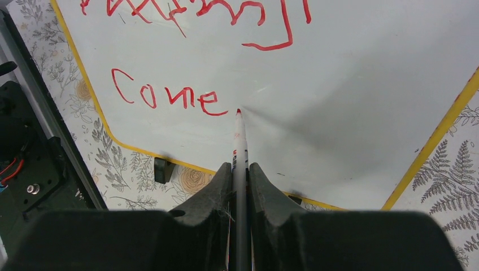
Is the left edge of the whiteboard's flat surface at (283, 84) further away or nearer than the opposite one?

further away

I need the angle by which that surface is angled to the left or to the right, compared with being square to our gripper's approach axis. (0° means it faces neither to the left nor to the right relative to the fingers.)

left by 20°

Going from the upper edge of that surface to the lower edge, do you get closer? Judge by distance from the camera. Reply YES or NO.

NO

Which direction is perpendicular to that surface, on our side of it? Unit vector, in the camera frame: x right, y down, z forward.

[-0.35, 0.60, -0.72]

